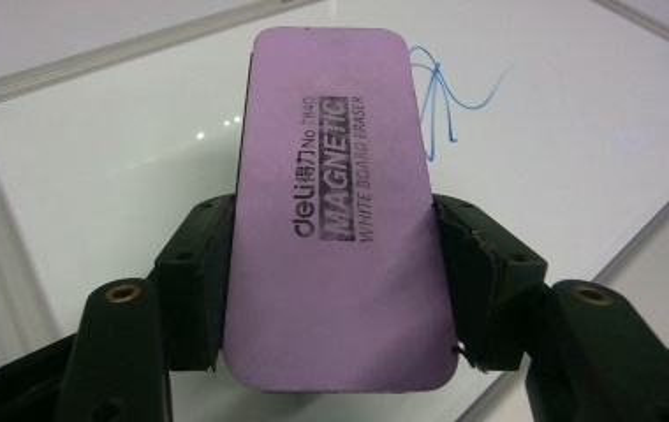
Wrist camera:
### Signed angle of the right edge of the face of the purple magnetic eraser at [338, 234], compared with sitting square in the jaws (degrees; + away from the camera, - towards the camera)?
3

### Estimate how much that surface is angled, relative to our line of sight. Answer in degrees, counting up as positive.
21

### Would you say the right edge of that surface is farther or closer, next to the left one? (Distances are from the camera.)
Farther.

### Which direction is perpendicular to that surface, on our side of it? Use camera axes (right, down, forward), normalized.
x=0.14, y=-0.41, z=-0.90

